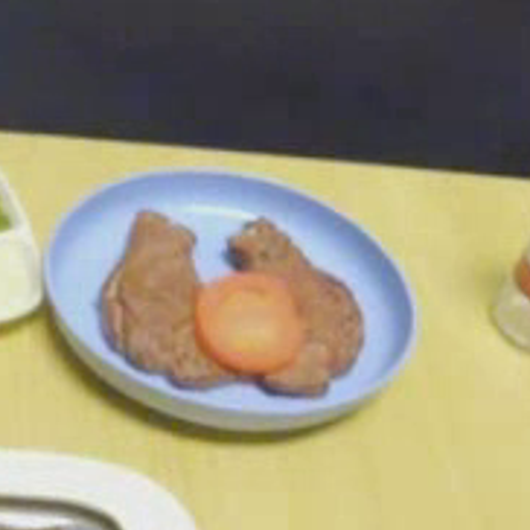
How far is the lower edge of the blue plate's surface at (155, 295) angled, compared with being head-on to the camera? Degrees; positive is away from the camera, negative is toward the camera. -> -44
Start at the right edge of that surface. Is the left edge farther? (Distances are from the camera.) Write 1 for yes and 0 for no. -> 0
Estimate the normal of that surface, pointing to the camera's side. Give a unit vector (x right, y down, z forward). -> (0.24, -0.71, -0.66)
